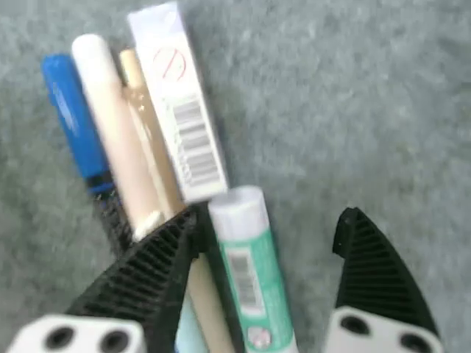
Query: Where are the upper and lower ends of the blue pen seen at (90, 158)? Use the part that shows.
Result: (51, 55) and (126, 251)
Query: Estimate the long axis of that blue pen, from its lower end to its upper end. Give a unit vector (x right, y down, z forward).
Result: (-0.24, -0.93, -0.28)
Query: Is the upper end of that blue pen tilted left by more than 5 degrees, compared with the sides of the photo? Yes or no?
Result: Yes.
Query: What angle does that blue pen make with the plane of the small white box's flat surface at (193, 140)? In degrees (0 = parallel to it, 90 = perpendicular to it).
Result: 0 degrees.
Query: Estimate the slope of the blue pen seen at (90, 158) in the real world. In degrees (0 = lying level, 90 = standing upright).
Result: 1 degree.
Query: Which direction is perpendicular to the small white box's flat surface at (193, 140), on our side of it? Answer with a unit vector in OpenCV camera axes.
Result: (-0.01, 0.29, -0.96)
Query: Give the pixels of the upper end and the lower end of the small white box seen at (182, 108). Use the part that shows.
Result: (151, 6) and (210, 197)
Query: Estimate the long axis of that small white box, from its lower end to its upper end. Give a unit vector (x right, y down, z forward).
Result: (-0.26, -0.94, -0.24)
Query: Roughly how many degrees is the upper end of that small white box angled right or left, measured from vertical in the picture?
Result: Left by 17 degrees.
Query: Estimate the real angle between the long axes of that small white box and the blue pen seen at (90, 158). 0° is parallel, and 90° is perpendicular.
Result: 3 degrees.
